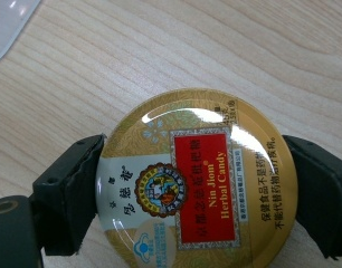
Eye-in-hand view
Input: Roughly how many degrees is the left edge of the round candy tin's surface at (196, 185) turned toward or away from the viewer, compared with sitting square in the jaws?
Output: 3° away
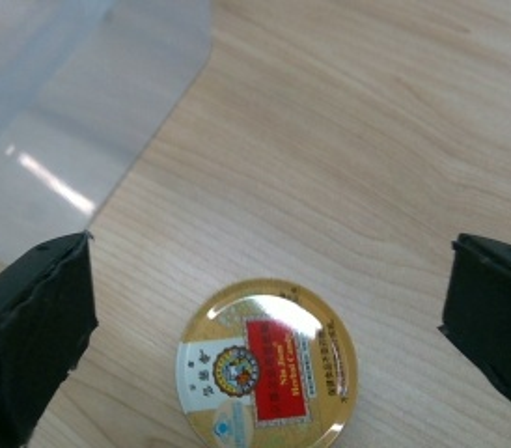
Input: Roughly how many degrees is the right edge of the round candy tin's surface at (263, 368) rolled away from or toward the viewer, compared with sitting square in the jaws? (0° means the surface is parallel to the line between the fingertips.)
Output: 1° toward
